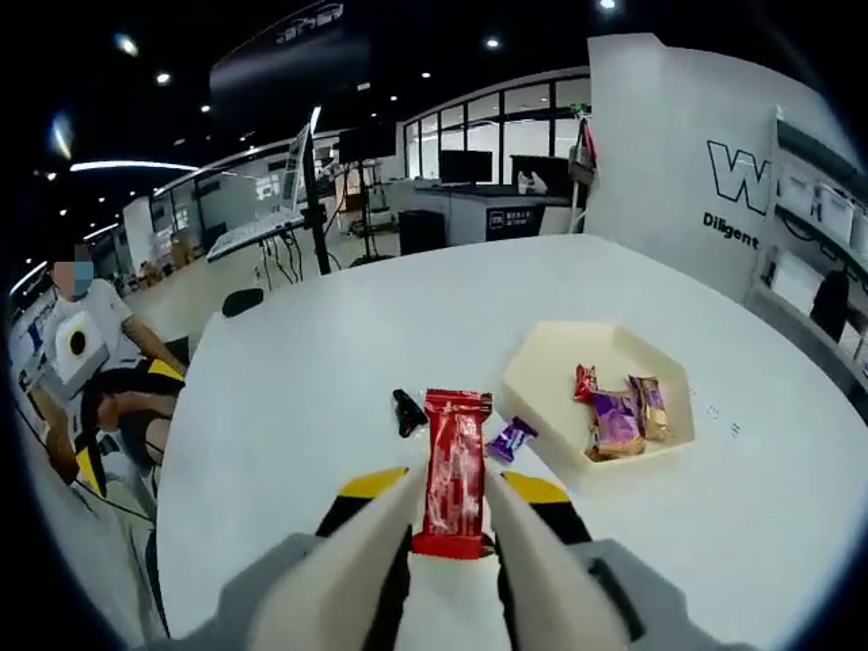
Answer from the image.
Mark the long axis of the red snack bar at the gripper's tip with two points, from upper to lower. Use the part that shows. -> (458, 390) and (454, 559)
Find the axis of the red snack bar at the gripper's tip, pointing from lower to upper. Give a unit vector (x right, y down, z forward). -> [0.08, -0.58, 0.81]
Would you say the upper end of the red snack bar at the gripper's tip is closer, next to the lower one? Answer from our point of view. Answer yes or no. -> No
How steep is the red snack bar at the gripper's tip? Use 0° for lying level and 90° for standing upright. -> 3 degrees
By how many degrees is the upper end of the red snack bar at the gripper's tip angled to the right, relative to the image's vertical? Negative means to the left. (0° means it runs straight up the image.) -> 1
